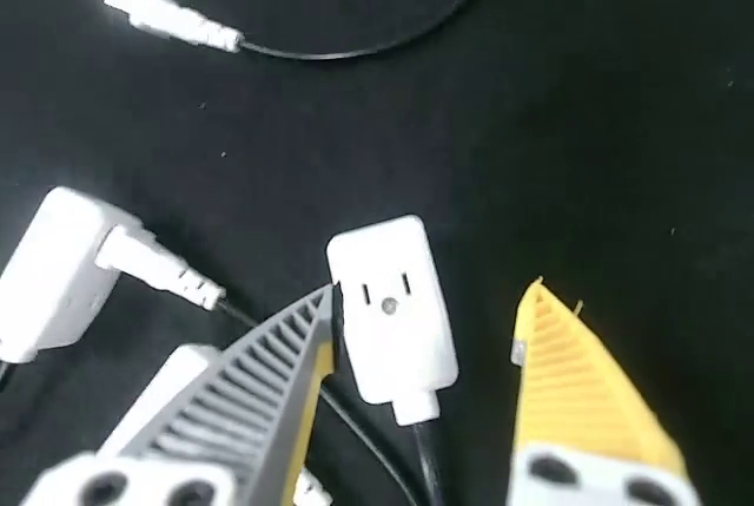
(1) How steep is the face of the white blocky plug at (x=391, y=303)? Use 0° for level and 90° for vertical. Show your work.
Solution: Normal (right, down, forward): (-0.13, -0.22, -0.97)
Up: (-0.11, -0.19, -0.98)
Result: 2 degrees
